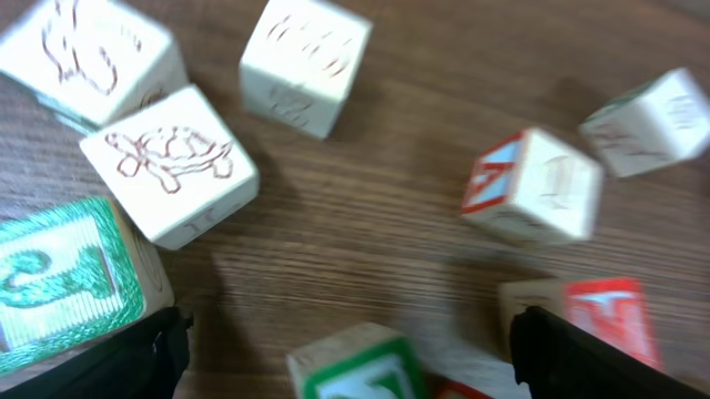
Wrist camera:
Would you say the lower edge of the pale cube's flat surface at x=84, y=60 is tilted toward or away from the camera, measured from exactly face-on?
toward
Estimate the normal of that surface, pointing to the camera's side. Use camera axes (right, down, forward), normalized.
x=0.22, y=-0.22, z=-0.95
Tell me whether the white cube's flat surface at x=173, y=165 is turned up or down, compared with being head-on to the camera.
up
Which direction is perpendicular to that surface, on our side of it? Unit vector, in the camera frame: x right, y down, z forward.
x=0.30, y=-0.18, z=-0.94
